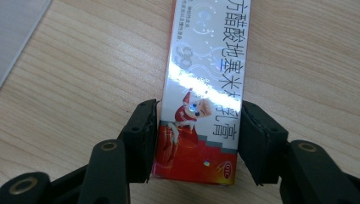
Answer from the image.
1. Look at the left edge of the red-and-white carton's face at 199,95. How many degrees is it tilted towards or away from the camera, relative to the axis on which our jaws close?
away from the camera by 1 deg
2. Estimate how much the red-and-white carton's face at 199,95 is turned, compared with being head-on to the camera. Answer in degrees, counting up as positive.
7
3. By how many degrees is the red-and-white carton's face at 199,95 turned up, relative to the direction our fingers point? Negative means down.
23
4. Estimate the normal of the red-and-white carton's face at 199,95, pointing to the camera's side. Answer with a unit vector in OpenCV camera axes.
[-0.01, -0.08, -1.00]
